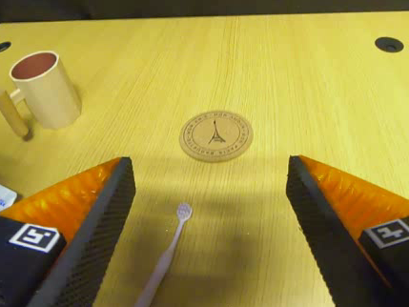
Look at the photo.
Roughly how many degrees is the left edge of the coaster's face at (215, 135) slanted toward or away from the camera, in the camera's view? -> Away by 6 degrees
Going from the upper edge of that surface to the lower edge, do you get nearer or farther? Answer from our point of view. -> Nearer
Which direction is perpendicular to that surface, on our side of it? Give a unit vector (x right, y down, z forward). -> x=-0.11, y=-0.53, z=-0.84
